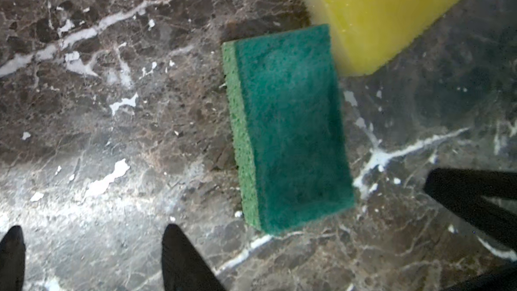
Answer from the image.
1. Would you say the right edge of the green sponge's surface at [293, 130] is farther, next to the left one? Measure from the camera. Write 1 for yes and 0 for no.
1
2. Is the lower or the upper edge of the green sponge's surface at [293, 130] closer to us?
Upper.
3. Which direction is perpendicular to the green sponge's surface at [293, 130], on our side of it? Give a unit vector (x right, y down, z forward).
[0.66, 0.18, -0.73]
